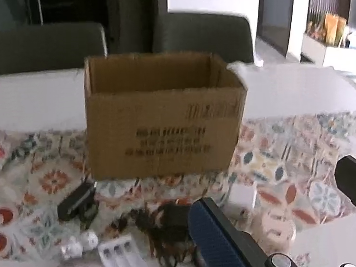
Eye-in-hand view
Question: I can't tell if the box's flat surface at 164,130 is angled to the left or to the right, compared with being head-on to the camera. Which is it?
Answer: right

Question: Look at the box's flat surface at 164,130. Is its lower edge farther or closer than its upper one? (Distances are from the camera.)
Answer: farther

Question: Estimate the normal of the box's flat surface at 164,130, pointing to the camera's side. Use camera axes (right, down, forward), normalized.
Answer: [0.21, 0.59, -0.78]

